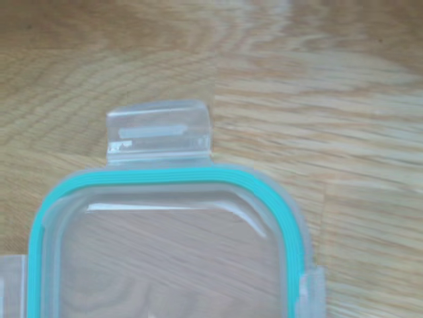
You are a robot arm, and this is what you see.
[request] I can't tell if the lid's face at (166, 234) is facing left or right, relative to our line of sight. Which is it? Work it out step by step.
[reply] Normal (right, down, forward): [-0.33, -0.09, -0.94]
Result: left
